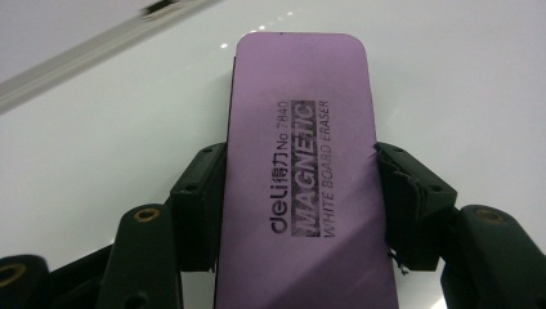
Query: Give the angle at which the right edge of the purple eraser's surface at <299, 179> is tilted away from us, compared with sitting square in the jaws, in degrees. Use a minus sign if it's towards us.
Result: 1
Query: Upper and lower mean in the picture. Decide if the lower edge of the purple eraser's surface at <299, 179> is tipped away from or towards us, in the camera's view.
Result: towards us
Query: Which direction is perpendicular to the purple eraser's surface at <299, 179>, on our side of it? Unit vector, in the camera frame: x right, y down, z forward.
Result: x=0.02, y=-0.37, z=-0.93
